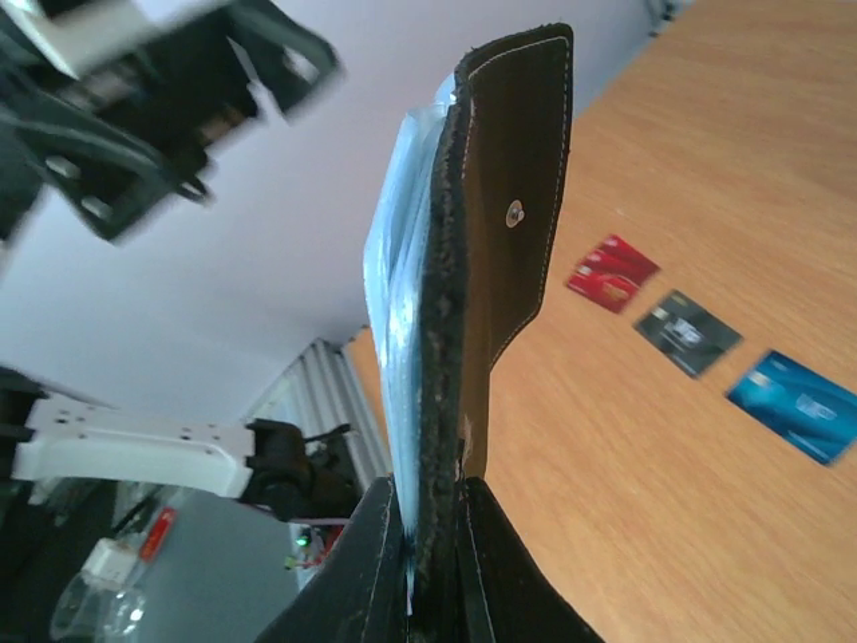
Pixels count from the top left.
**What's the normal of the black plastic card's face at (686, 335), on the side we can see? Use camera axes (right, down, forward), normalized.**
x=-0.63, y=-0.50, z=-0.60

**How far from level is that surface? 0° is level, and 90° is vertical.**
0°

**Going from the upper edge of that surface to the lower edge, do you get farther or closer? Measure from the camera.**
closer

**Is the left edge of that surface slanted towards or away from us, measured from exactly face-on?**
away from us

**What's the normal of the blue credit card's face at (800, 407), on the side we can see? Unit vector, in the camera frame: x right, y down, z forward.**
x=-0.62, y=-0.49, z=-0.61

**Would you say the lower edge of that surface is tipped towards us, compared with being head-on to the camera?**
yes

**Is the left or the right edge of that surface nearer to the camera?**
the right edge

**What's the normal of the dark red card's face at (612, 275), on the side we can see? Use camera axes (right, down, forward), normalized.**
x=-0.62, y=-0.50, z=-0.60

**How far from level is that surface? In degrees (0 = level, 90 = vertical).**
0°

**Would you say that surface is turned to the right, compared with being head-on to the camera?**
no

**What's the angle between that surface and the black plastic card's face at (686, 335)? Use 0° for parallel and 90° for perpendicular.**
0°

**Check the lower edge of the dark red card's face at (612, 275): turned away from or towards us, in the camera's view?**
towards us

